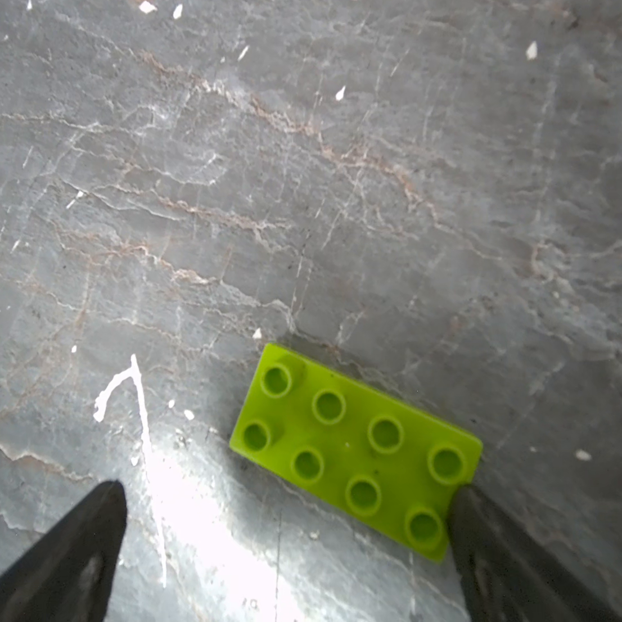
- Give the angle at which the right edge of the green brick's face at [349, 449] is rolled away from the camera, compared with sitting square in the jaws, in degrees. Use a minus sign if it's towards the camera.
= -12
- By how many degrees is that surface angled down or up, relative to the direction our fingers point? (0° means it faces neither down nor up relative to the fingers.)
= Up by 36°.
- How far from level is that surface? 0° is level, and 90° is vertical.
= 3°.
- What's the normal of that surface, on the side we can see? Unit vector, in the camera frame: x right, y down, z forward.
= x=-0.14, y=-0.09, z=-0.99
